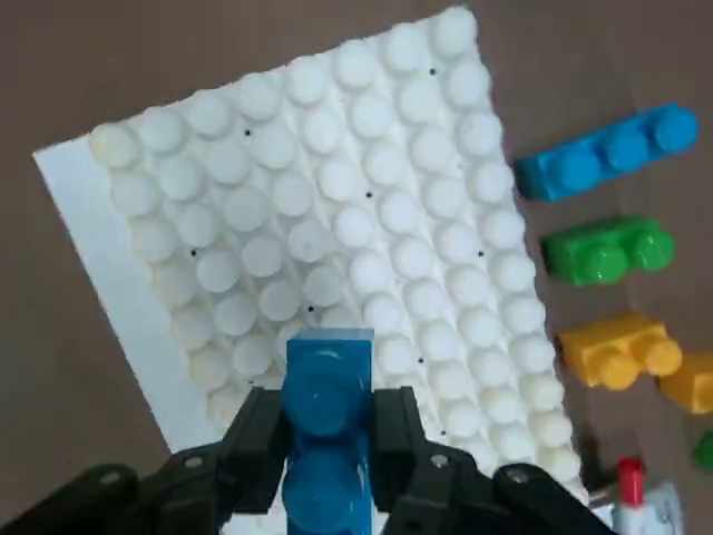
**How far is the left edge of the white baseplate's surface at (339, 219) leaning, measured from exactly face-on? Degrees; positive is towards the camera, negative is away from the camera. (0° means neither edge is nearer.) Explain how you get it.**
Normal (right, down, forward): [0.04, 0.20, -0.98]
Result: 0

